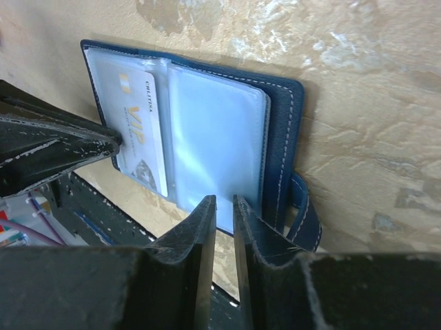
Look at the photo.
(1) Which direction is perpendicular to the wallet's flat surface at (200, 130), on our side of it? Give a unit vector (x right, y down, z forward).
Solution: (-0.60, 0.41, -0.69)
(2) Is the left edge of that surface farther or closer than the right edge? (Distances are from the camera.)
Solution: farther
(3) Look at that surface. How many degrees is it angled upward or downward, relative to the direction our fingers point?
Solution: upward by 19°
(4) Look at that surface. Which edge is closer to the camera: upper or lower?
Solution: the upper edge
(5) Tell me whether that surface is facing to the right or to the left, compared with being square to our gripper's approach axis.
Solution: to the left
